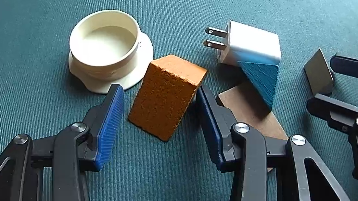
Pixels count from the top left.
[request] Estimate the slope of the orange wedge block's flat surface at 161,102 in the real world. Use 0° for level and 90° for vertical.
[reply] 45°
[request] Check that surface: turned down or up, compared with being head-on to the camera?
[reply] down
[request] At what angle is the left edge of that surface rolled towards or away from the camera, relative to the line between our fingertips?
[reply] 21° away
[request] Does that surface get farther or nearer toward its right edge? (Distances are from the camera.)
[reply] nearer
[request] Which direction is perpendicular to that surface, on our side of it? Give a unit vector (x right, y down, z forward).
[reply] (-0.25, 0.32, -0.91)
